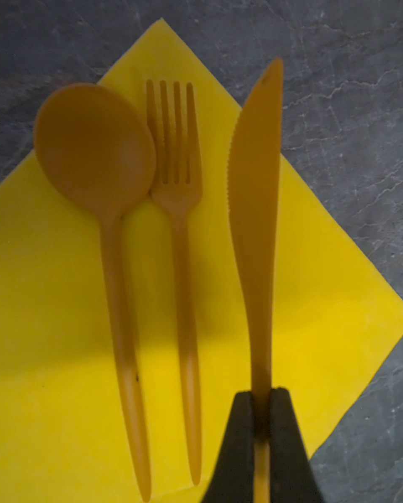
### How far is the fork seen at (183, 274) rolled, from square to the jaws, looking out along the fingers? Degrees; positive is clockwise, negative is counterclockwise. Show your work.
Ends: upper (172, 81); lower (196, 484)
Axis, lower to upper (right, down, forward): [-0.05, -0.99, -0.16]
Fingers: [0.15, -0.46, 0.88]
Result: -1

